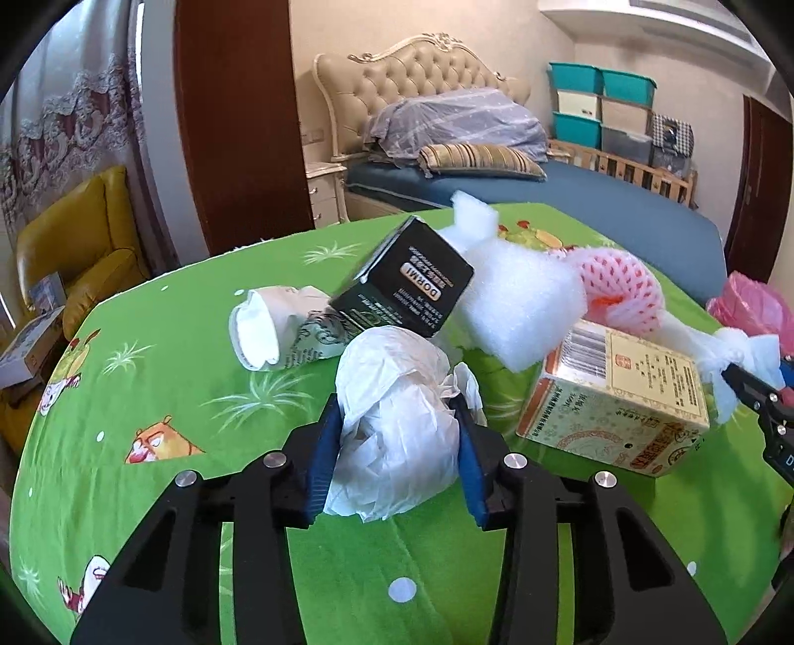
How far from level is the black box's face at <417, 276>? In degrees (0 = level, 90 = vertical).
58 degrees.
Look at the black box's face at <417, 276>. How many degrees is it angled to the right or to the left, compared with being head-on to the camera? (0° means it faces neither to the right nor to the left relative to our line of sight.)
To the right by 26 degrees.
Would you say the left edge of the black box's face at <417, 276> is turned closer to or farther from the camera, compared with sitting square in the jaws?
Closer to the camera.
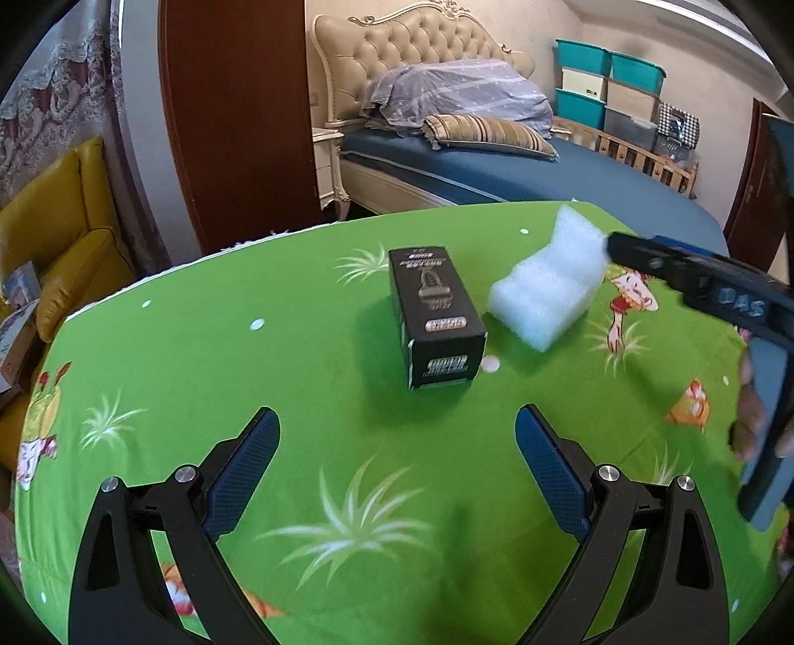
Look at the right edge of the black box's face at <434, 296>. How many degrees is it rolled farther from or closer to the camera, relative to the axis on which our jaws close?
Closer to the camera by 1 degree.
